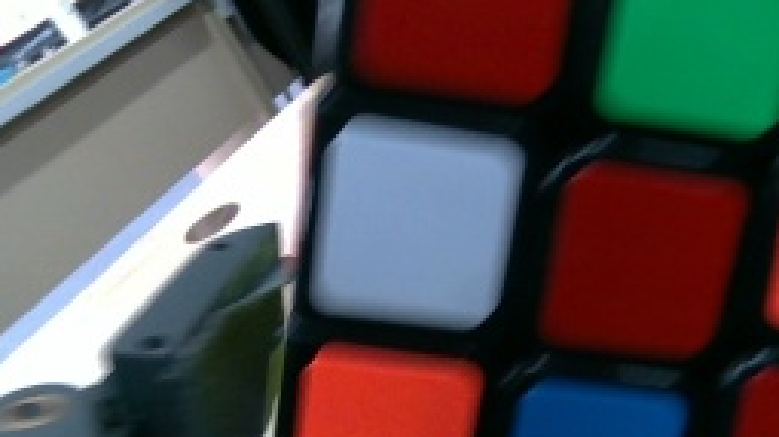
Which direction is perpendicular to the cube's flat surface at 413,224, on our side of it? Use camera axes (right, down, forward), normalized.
(-0.08, 0.17, -0.98)
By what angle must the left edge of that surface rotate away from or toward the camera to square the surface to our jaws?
0°
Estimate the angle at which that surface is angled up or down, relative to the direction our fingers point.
4° up
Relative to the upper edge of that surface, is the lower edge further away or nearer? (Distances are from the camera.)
further away
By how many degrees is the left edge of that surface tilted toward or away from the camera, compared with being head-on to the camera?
3° away
